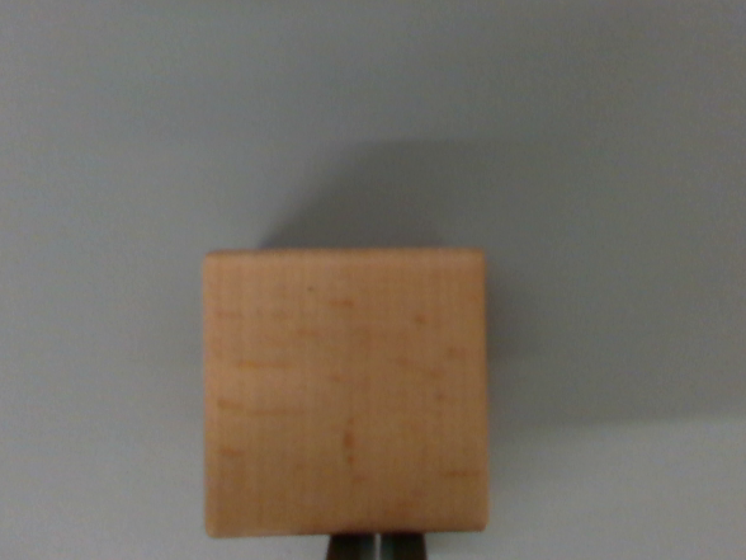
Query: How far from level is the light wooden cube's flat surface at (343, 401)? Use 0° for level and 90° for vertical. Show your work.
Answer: Normal (right, down, forward): x=0.01, y=0.03, z=-1.00
Up: x=0.01, y=0.03, z=-1.00
Result: 0 degrees
